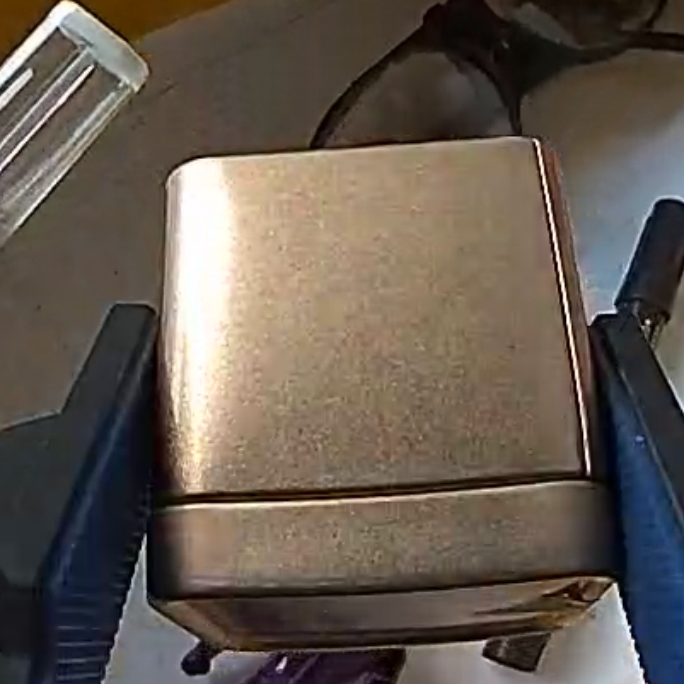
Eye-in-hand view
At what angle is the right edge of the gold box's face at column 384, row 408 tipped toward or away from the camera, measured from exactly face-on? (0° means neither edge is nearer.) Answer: toward by 4°
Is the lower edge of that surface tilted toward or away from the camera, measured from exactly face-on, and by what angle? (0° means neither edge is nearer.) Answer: toward by 19°
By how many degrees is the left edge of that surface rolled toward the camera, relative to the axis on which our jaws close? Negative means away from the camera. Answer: -5
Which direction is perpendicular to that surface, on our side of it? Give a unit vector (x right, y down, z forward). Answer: (-0.11, -0.39, -0.92)
